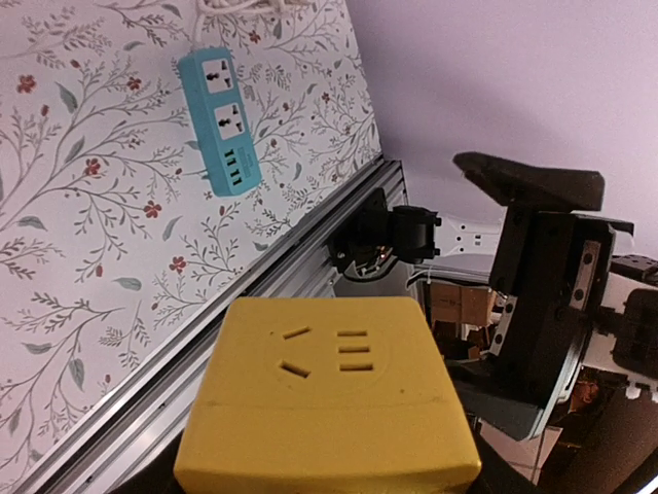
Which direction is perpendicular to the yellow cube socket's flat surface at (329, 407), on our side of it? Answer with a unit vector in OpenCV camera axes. x=0.05, y=-0.90, z=-0.43
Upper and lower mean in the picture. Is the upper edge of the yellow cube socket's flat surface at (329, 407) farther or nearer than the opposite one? farther
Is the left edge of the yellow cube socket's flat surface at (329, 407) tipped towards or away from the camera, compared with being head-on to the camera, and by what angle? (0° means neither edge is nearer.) towards by 4°
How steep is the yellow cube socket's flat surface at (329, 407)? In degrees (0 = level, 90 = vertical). 78°
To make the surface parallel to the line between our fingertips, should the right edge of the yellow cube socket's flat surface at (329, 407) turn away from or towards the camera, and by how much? turn it towards the camera by 3°
